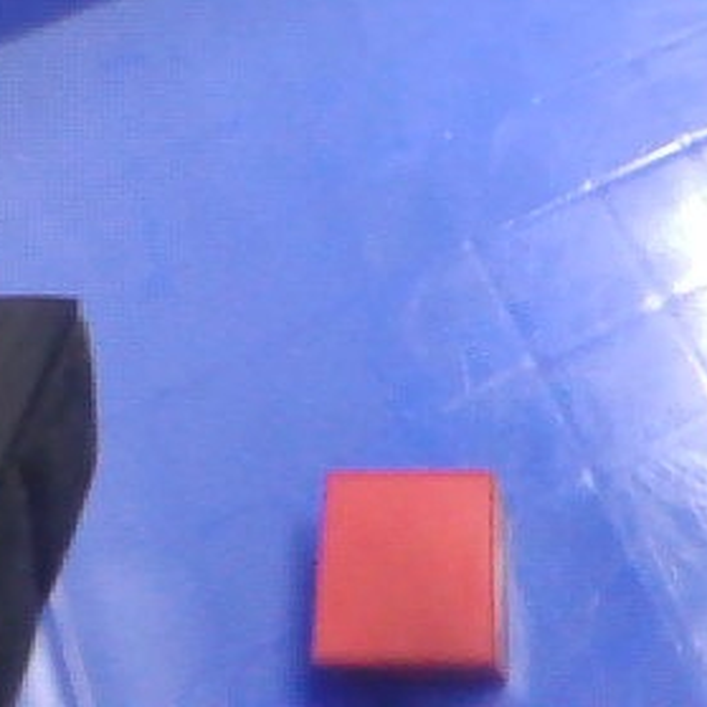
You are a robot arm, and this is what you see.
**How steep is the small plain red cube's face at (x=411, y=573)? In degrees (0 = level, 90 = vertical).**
2 deg

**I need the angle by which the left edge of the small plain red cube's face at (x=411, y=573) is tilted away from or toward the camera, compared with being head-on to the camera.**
Away from the camera by 7 deg

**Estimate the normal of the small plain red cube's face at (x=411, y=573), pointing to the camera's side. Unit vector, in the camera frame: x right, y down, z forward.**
[-0.16, -0.26, -0.95]

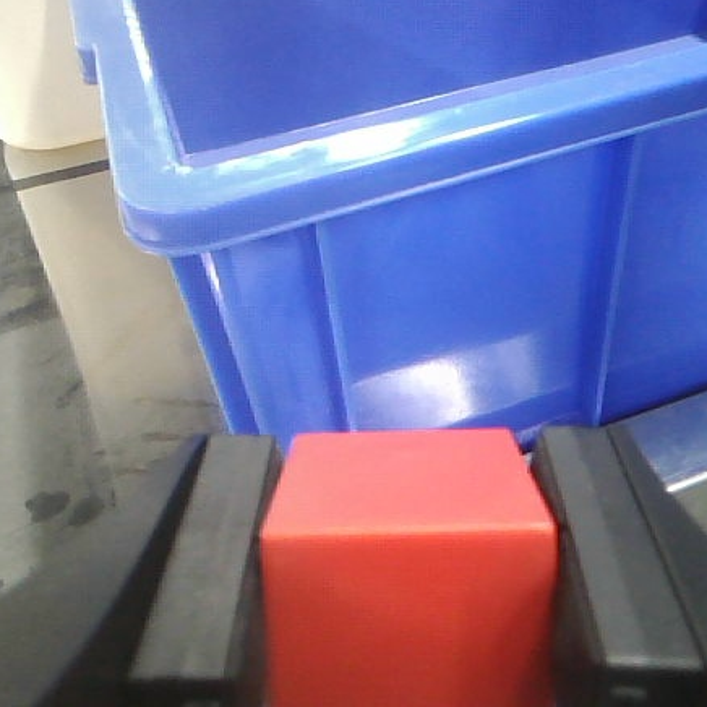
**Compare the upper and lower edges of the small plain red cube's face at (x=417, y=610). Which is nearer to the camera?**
The upper edge

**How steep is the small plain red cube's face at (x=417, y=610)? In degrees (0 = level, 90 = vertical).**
67 deg

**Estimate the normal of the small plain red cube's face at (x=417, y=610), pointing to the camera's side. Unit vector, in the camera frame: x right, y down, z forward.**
[-0.02, 0.38, -0.93]

